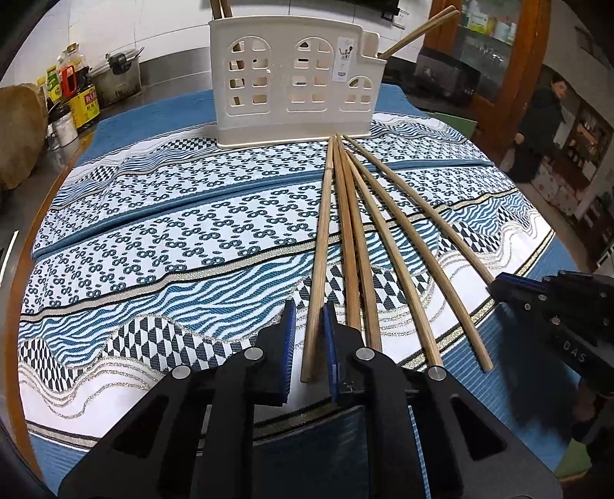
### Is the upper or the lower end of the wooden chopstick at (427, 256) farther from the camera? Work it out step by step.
Ends: lower (489, 371); upper (346, 150)
Axis, upper to lower (right, down, forward): [0.34, 0.78, -0.52]
Result: Upper.

